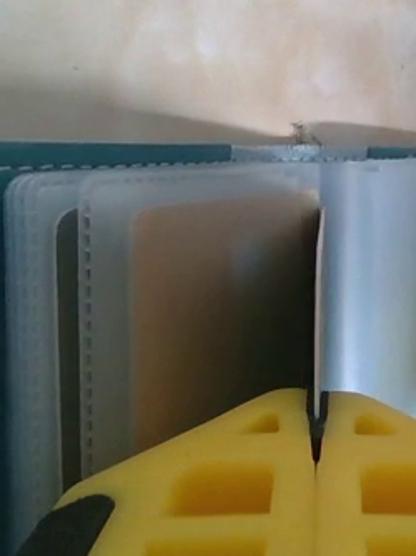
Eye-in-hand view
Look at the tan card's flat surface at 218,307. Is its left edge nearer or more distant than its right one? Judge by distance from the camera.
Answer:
nearer
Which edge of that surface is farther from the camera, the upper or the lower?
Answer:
the lower edge
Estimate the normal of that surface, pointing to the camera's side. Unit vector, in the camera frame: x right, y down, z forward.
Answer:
x=0.68, y=0.08, z=-0.73
